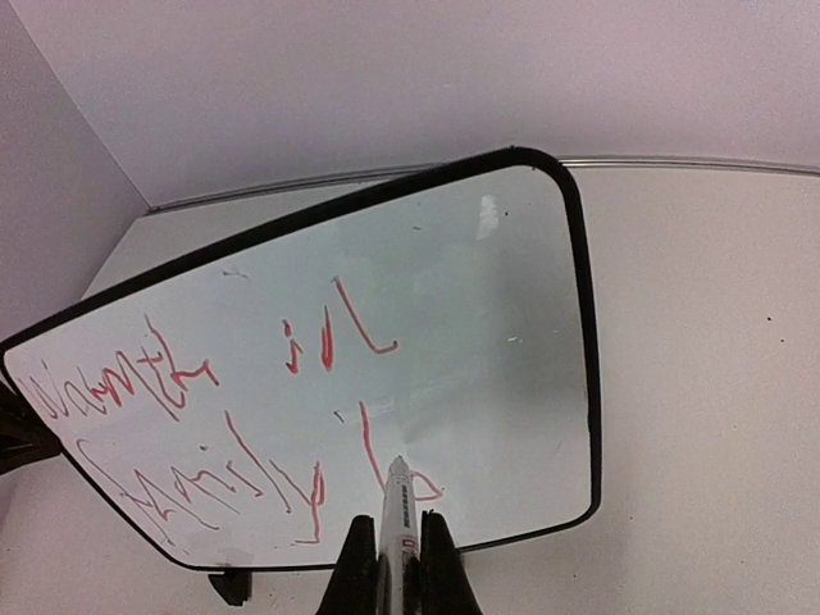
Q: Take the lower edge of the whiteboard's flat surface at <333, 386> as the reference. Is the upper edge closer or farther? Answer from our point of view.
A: Closer.
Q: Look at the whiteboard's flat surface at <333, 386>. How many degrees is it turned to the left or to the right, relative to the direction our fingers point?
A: 1° left.
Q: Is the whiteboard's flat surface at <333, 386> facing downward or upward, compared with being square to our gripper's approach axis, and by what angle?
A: 2° down.
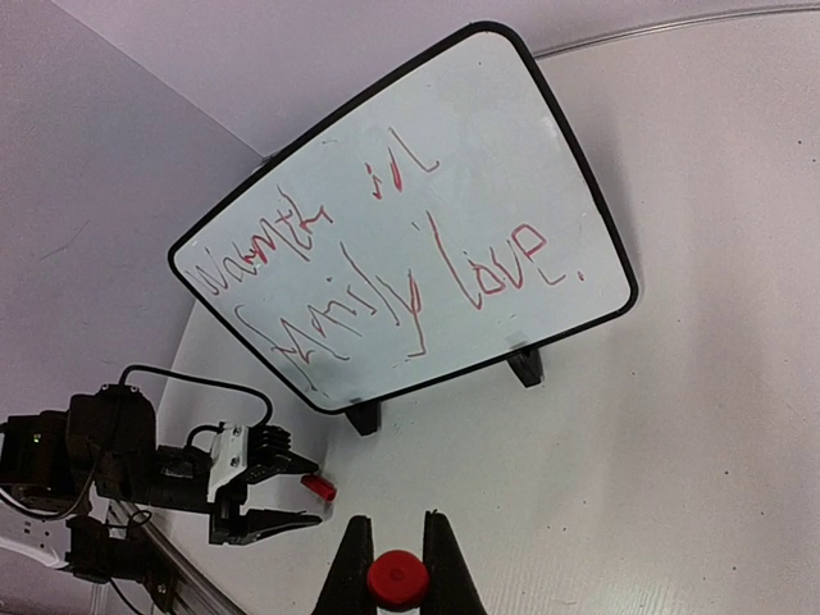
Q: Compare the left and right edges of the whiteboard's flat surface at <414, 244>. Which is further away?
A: Left.
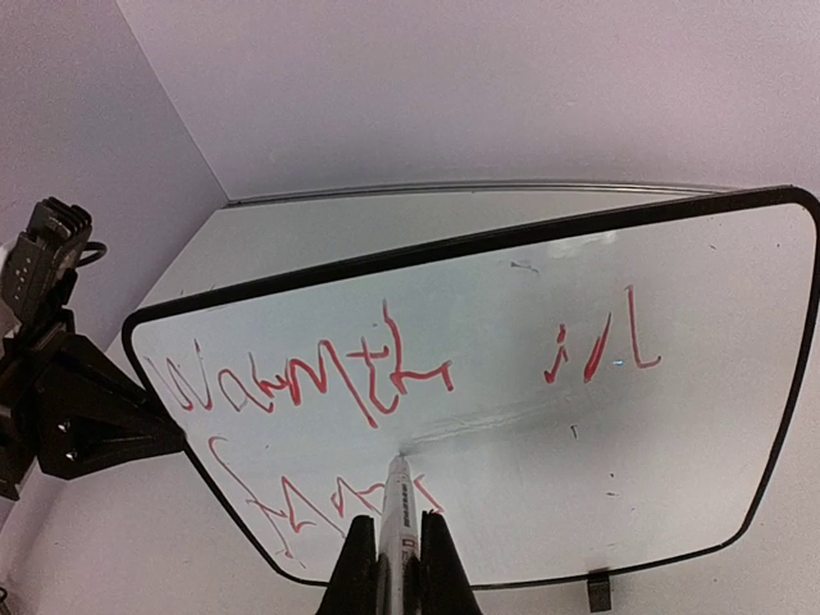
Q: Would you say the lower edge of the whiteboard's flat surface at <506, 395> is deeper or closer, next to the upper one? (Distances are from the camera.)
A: Deeper.
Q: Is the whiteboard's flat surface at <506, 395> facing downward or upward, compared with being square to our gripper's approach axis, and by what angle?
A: 1° down.
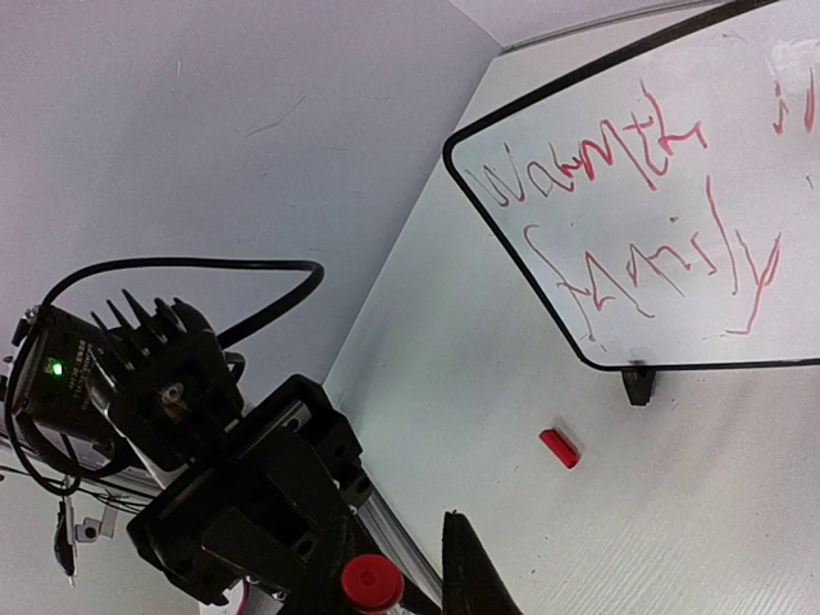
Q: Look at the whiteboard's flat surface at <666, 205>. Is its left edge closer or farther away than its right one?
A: Farther away.
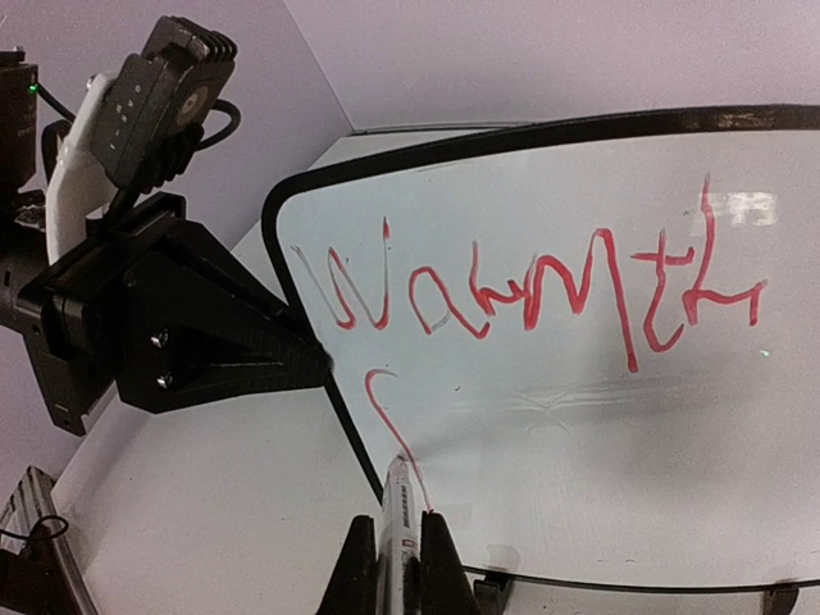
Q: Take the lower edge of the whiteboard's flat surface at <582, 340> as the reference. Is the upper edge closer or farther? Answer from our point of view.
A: Closer.
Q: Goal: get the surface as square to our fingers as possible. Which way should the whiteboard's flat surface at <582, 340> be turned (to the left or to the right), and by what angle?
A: Turn it 23° right.
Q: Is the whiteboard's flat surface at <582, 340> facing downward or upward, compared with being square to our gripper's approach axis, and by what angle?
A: 7° down.
